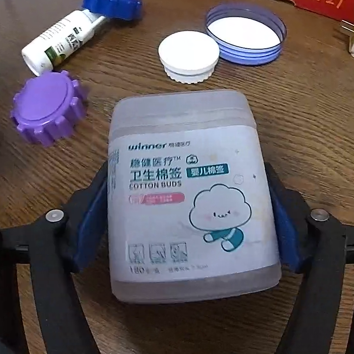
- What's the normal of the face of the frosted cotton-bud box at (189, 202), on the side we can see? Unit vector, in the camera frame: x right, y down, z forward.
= x=-0.03, y=-0.30, z=-0.95
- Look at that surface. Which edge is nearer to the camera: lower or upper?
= The lower edge
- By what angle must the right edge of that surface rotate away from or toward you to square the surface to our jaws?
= 0 degrees
